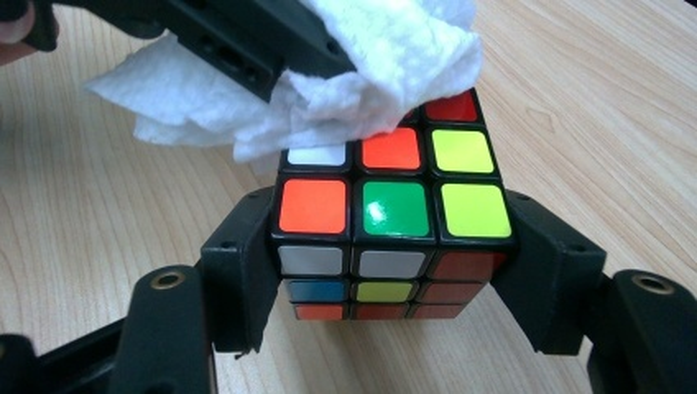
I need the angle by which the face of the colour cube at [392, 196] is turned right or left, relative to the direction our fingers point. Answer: right by 3°
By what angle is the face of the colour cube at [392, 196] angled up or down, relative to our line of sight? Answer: up by 28°
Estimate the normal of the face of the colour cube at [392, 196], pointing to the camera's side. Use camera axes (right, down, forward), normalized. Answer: [0.05, -0.46, -0.89]
